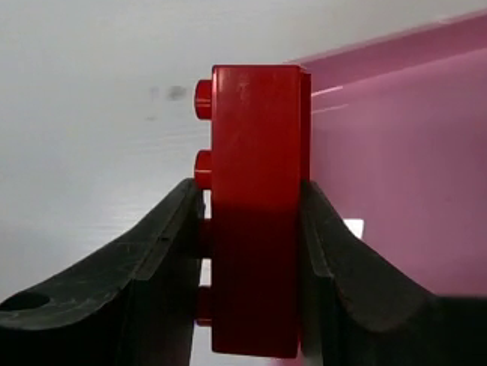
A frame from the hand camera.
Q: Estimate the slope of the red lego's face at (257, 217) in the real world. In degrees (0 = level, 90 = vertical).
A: 8°
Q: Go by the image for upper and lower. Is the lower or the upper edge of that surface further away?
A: lower
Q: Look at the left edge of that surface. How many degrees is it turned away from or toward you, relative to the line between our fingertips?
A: 9° away
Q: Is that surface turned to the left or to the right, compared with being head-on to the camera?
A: left
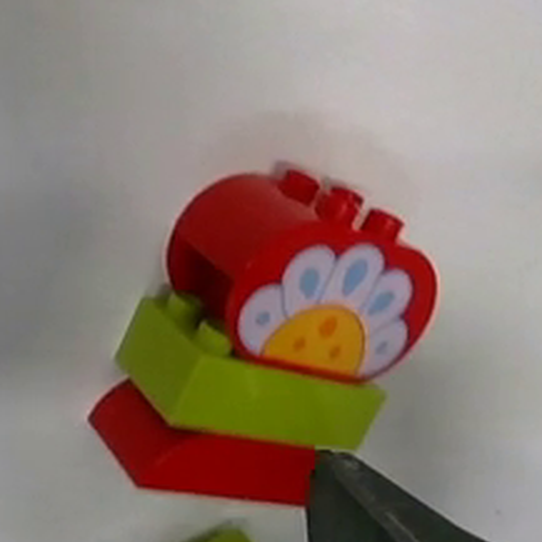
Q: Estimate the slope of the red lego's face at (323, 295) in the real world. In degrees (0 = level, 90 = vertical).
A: 1°
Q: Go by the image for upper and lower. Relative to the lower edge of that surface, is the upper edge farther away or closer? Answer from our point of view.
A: closer
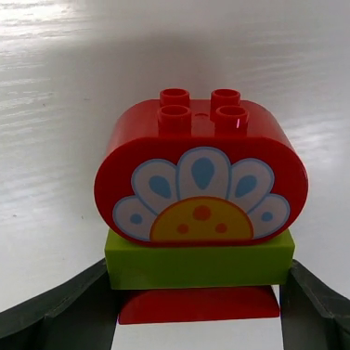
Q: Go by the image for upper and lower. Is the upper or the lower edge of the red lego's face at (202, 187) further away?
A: lower
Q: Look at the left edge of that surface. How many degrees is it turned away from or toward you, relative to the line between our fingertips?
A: 4° toward
